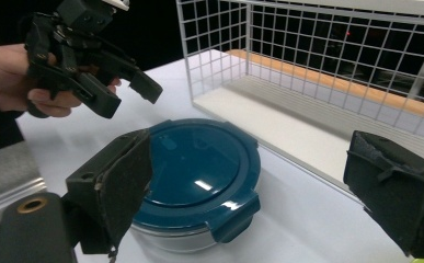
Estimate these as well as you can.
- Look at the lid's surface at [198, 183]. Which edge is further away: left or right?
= the left edge
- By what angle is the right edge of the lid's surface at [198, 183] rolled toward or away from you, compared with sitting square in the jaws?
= toward me by 4°
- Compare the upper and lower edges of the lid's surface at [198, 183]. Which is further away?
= the upper edge
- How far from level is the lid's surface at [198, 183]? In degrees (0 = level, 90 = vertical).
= 2°
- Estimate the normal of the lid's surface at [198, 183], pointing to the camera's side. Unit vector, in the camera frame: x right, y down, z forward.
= (-0.09, -0.78, -0.62)
